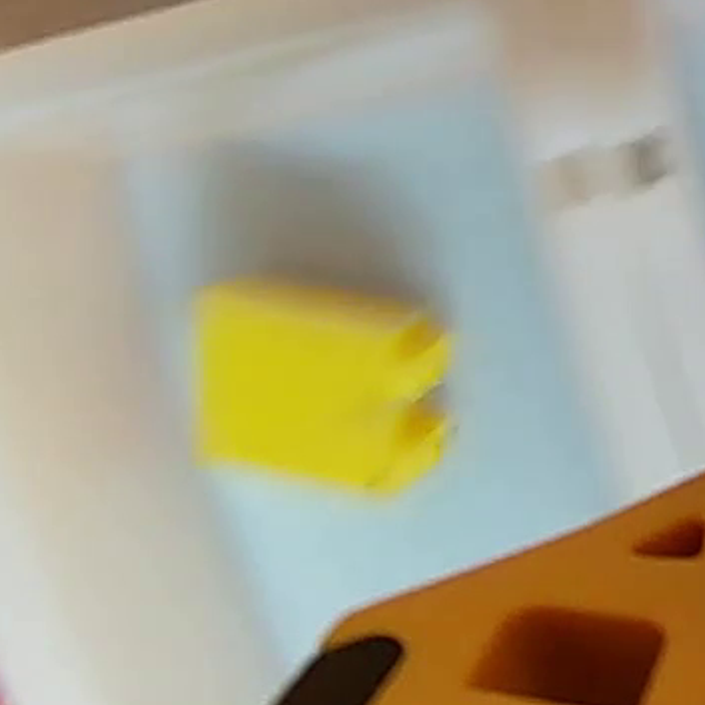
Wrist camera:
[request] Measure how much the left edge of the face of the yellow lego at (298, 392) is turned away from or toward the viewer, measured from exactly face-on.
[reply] 18° away
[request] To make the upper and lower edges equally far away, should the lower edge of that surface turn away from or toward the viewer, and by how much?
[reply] turn it 14° toward the viewer
